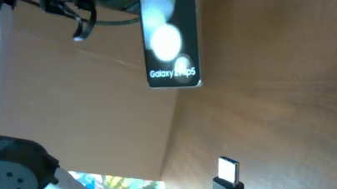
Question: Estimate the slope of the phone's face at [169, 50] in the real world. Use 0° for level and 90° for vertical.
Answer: 41°

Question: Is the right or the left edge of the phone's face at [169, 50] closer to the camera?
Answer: Right

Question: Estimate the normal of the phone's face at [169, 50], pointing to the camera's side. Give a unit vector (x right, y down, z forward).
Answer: x=-0.63, y=0.11, z=-0.77

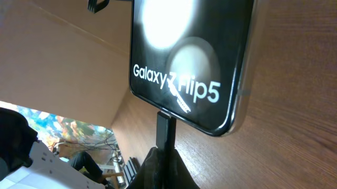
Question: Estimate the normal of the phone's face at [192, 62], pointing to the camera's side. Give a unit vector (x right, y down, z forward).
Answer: x=-0.76, y=0.04, z=-0.65

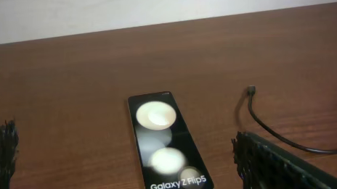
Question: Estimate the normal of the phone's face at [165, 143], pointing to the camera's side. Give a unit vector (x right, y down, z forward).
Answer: x=0.04, y=-0.76, z=-0.65

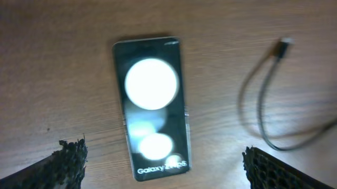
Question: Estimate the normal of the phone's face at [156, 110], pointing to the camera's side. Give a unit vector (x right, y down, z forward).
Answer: x=0.12, y=0.20, z=-0.97

